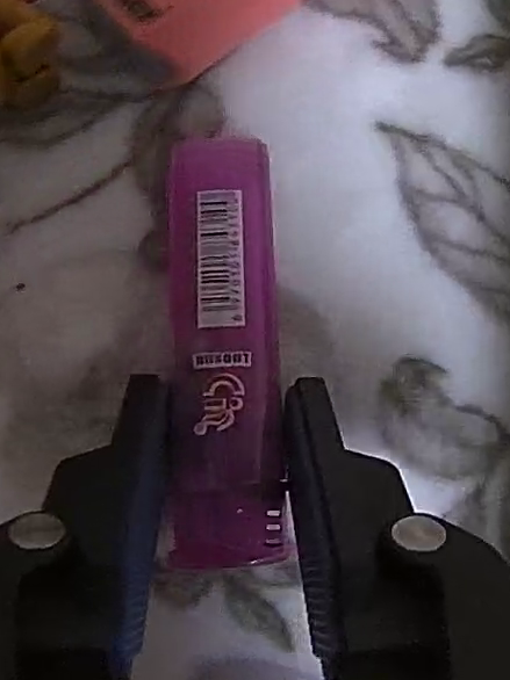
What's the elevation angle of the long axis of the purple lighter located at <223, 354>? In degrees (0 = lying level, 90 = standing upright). 3 degrees
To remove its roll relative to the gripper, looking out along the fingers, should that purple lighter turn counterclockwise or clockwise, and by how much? Turn it CW by 2 degrees
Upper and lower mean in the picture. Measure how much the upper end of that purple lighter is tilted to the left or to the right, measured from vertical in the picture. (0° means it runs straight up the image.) Left by 2 degrees
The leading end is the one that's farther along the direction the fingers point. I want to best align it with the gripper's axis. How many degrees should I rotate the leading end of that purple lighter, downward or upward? Turn it down by 53 degrees
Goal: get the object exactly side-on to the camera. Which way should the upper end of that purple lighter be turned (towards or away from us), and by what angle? Turn it towards us by 11 degrees
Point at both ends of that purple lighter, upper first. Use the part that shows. <217, 138> and <229, 568>
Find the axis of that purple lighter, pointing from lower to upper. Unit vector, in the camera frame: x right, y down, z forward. (-0.04, -0.98, 0.19)
